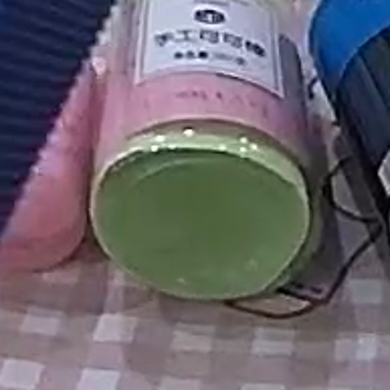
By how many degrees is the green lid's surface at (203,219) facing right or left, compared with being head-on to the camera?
Left by 2 deg

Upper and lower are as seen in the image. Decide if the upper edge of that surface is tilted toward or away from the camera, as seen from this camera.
Toward

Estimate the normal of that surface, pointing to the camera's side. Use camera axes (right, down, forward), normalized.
[-0.04, 0.61, -0.79]

